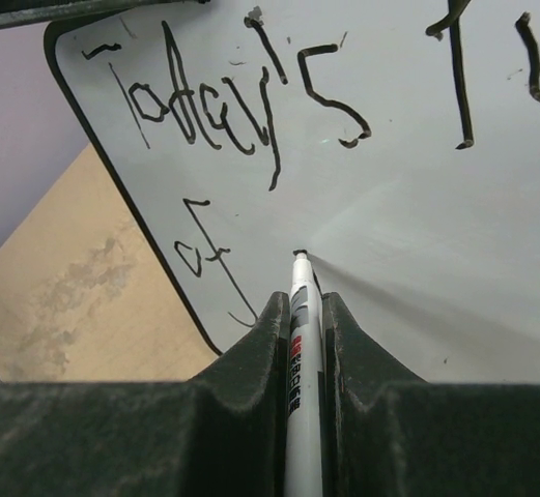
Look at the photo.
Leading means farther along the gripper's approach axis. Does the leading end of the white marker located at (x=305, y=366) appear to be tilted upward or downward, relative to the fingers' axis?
Downward
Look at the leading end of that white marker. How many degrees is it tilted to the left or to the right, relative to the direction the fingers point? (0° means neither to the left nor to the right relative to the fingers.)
1° to the left
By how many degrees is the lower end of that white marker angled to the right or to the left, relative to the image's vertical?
0°
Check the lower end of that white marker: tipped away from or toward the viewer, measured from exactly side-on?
Toward the viewer
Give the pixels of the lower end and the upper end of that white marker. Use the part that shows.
(x=306, y=496) and (x=304, y=251)
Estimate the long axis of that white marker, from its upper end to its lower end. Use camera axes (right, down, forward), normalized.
x=-0.07, y=0.33, z=-0.94
